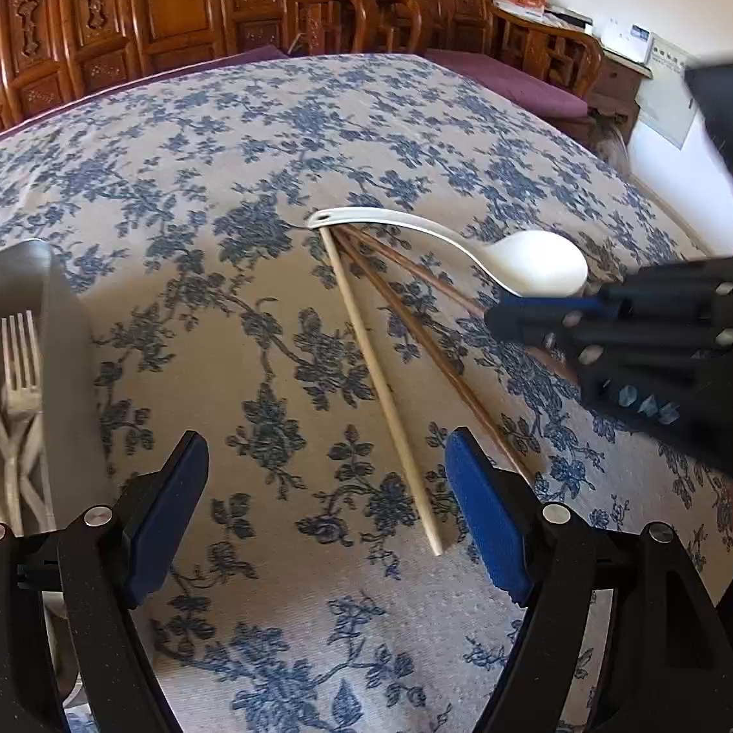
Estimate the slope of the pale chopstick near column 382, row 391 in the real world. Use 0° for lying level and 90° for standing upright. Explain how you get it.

Ends: lower column 439, row 555; upper column 321, row 227
Axis, upper to lower (right, down, forward): (0.29, 0.83, -0.48)
Up: (0.10, -0.54, -0.83)
Result: 1°.

